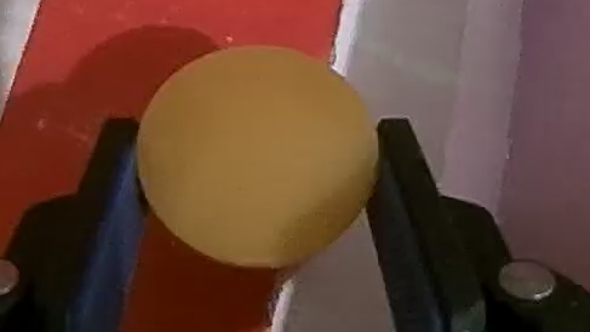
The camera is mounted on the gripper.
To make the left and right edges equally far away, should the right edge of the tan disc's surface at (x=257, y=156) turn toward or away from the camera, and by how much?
0°
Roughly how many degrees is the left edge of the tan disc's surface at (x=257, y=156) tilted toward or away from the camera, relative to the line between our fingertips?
Away from the camera by 1°
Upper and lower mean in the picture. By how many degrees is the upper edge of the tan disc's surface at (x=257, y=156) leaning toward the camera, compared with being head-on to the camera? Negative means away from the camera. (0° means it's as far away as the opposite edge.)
-11
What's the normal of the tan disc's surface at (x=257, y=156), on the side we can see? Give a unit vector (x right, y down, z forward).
(0.04, -0.18, -0.98)
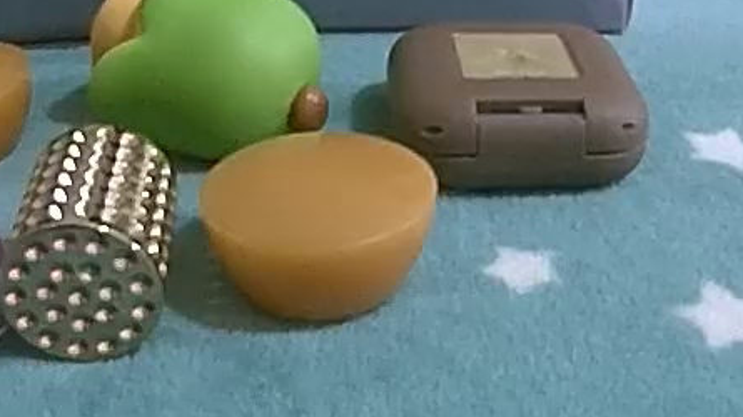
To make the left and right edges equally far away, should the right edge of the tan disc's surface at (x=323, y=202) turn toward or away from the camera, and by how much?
Turn it away from the camera by 4°
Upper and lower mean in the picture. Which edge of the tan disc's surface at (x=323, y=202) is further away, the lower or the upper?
The upper edge
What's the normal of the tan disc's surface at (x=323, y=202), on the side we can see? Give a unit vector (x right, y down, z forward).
(-0.01, -0.82, -0.58)
